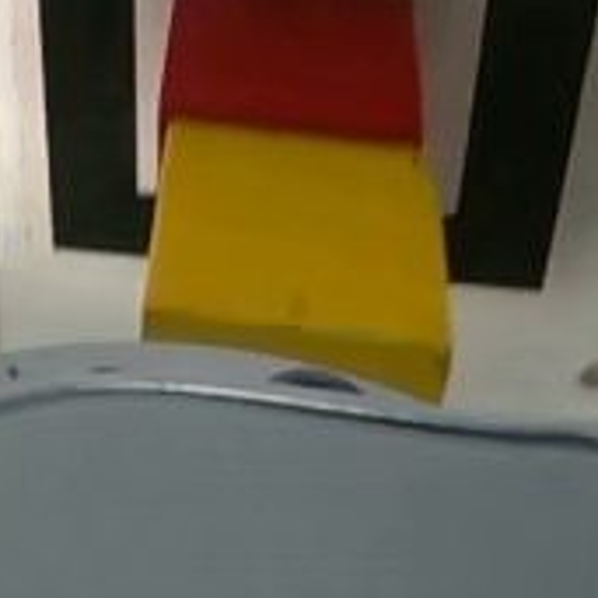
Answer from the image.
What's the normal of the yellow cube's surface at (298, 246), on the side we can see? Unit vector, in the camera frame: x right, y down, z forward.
x=0.11, y=-0.68, z=-0.72
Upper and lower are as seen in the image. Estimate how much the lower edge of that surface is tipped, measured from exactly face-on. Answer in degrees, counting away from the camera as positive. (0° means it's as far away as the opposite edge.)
-46
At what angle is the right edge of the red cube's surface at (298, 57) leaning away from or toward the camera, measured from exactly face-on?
Away from the camera by 7 degrees
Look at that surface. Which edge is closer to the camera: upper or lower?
The lower edge
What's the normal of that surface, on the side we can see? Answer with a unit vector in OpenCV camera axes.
x=0.09, y=-0.68, z=-0.72
